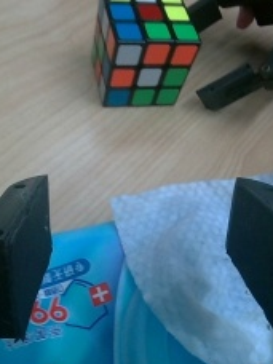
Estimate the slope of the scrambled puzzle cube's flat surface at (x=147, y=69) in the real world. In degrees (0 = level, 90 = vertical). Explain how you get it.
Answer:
Normal (right, down, forward): (0.21, 0.84, -0.50)
Up: (0.22, -0.51, -0.83)
Result: 88°
